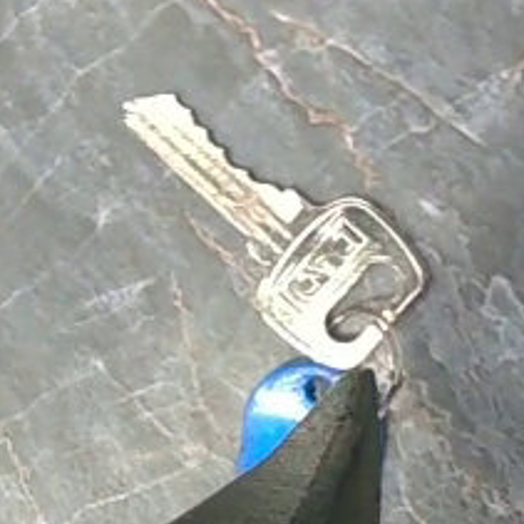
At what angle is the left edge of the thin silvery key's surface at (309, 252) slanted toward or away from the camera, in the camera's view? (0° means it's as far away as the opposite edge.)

away from the camera by 17°

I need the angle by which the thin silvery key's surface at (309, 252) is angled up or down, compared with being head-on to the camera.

down by 11°

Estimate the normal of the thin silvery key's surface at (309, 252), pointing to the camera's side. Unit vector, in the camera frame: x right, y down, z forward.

[-0.33, 0.19, -0.93]

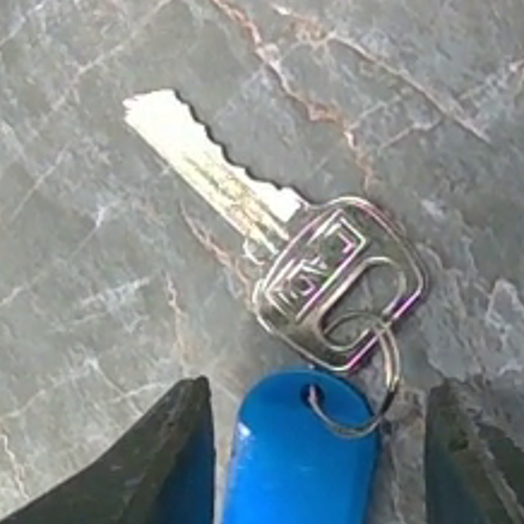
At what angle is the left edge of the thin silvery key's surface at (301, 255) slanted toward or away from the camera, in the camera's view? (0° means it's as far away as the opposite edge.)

away from the camera by 17°

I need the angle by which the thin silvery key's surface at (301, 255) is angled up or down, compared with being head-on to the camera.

down by 9°

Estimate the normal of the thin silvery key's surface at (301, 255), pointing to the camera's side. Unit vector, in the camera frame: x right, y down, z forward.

[-0.33, 0.15, -0.93]

